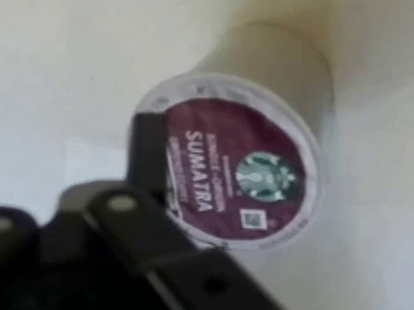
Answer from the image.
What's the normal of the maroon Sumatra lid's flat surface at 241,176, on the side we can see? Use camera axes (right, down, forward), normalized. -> x=-0.30, y=0.49, z=-0.82
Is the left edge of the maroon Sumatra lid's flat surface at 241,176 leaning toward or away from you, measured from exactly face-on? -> away
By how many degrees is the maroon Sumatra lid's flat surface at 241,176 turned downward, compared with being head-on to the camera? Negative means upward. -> 32
